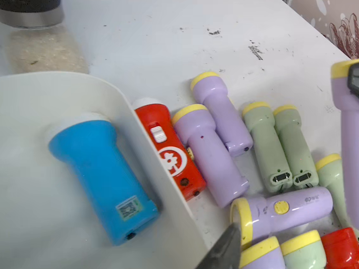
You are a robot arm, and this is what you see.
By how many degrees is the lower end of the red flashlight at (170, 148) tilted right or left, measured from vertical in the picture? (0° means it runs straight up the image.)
28 deg right
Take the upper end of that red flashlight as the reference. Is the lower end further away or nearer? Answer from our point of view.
Nearer
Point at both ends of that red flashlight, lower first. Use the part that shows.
(196, 195) and (143, 97)
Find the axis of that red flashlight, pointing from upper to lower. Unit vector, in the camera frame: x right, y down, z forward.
x=0.43, y=0.80, z=-0.40
